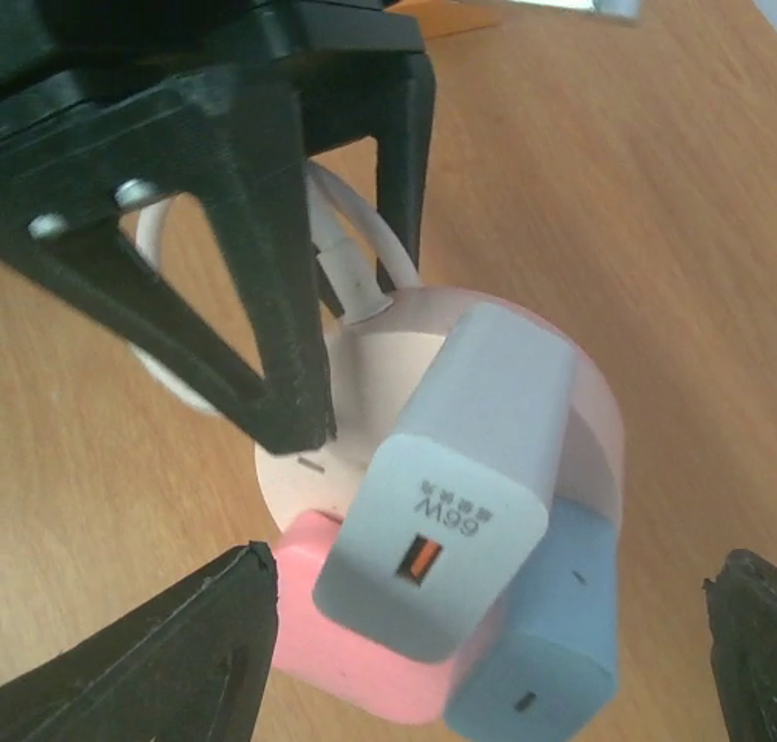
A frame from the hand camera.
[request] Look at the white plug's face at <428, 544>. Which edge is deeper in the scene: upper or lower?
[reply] lower
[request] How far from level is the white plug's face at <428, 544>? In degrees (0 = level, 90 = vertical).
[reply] 56°
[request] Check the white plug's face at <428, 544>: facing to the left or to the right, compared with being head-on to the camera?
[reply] left
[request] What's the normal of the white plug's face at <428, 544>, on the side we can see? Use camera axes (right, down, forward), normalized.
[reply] x=-0.41, y=0.47, z=-0.78
